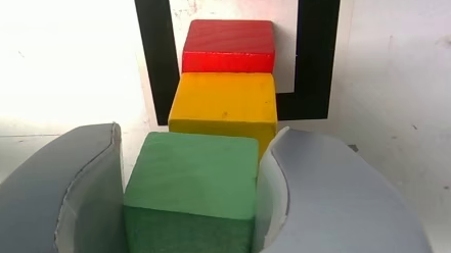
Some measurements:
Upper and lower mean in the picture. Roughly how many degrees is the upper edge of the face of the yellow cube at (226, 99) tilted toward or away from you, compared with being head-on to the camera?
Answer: Away from me by 57°.
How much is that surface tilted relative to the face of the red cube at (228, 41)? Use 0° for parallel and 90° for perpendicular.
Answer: 2°.
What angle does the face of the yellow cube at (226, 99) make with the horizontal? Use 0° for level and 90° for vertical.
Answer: 87°.
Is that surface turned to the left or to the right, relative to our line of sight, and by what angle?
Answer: To the right by 3°.
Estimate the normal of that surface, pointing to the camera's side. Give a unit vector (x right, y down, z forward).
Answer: x=0.03, y=-0.80, z=-0.59
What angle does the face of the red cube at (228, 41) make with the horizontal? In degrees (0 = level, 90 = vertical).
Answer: 89°.
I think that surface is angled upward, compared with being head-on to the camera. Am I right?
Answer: Yes.
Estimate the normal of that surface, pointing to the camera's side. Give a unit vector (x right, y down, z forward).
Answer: x=0.06, y=-0.82, z=-0.57
